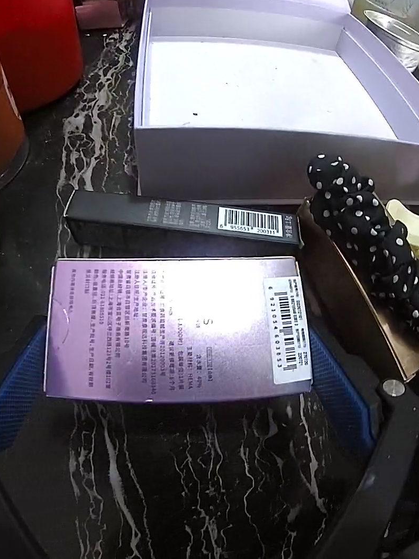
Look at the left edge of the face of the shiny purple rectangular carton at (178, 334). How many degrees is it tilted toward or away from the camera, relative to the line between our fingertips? Away by 1°.
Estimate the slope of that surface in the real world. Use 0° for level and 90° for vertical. 3°.
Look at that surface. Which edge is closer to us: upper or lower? Lower.
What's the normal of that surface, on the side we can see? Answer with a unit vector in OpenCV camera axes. (0.10, -0.32, -0.94)
